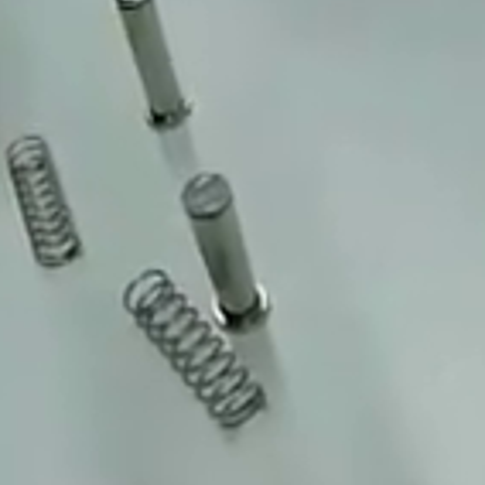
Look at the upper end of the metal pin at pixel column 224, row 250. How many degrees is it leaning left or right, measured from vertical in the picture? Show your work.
Ends: upper column 200, row 173; lower column 248, row 327
Result: 17° left
